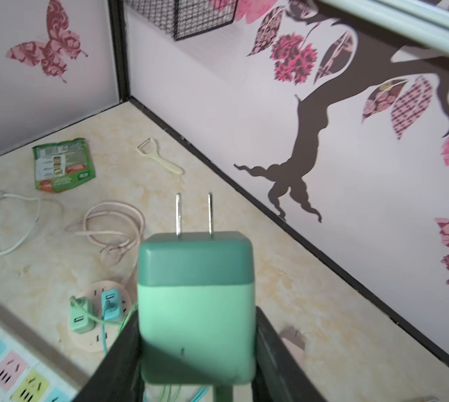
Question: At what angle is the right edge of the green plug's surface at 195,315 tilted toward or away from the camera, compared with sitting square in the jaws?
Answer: 2° toward

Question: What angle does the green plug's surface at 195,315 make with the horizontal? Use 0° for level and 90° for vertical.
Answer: 37°

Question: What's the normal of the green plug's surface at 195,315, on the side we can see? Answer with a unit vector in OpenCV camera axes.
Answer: x=0.09, y=0.03, z=-1.00

